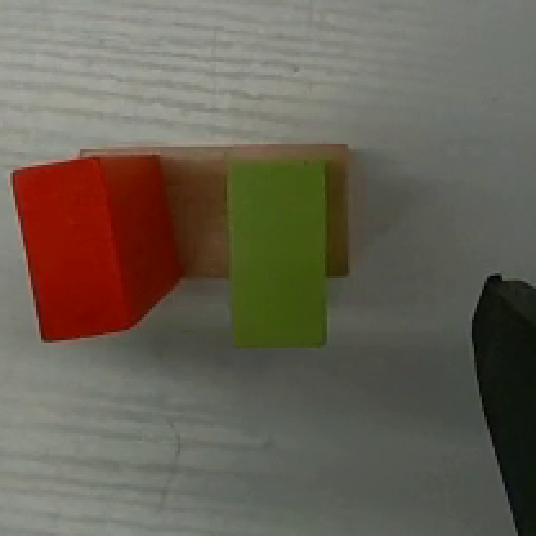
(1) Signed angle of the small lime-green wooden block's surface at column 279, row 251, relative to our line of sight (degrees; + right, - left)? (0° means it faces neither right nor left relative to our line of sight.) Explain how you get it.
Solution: Normal (right, down, forward): (0.02, 0.18, -0.98)
Result: 2
